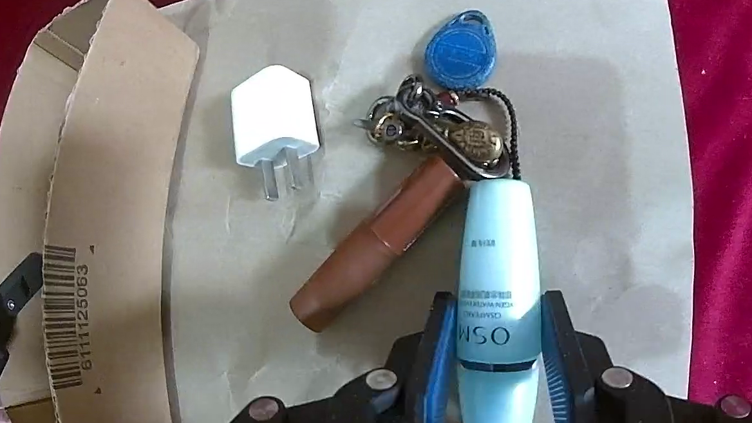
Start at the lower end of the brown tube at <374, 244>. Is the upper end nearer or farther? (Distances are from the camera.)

nearer

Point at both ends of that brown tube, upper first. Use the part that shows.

<451, 168> and <301, 322>

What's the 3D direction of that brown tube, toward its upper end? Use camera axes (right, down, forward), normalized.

[0.71, -0.70, -0.09]

